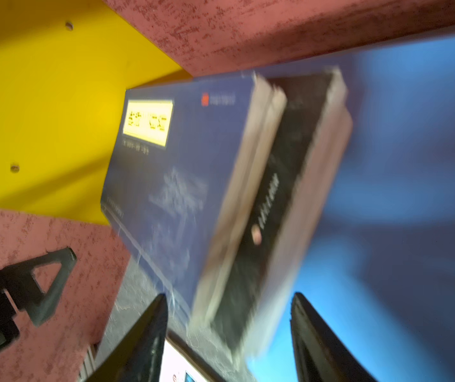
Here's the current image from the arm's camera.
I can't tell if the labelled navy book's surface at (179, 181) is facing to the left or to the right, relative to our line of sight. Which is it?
left
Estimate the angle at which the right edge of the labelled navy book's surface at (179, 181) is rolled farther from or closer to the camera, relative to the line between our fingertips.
closer by 44 deg
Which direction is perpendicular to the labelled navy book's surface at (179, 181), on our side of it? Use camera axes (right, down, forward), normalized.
(-0.69, -0.11, -0.72)
